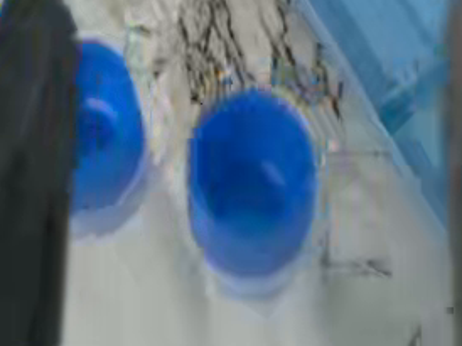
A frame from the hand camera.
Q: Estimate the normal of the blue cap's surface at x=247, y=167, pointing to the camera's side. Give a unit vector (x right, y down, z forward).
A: x=-0.05, y=-0.15, z=-0.99
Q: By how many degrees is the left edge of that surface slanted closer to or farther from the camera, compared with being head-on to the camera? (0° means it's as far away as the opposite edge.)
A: 2° farther from the camera
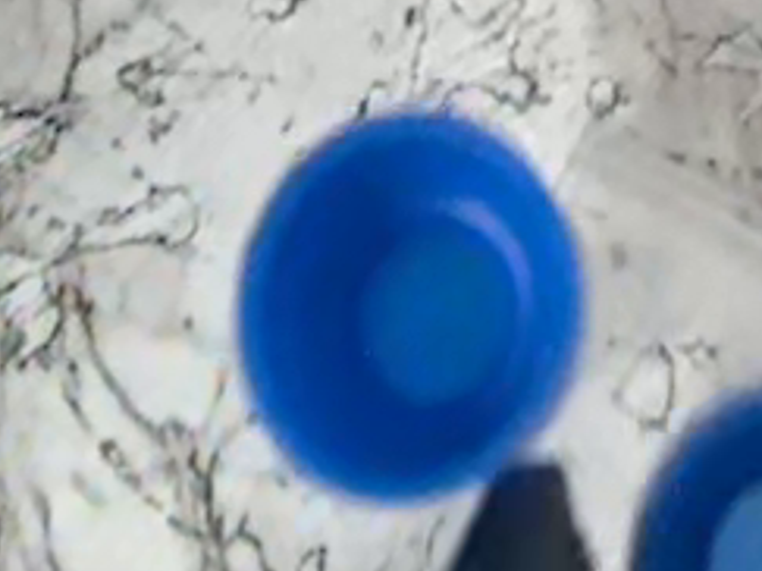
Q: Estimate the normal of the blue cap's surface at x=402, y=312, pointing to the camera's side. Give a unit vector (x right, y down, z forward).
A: x=-0.07, y=-0.04, z=-1.00
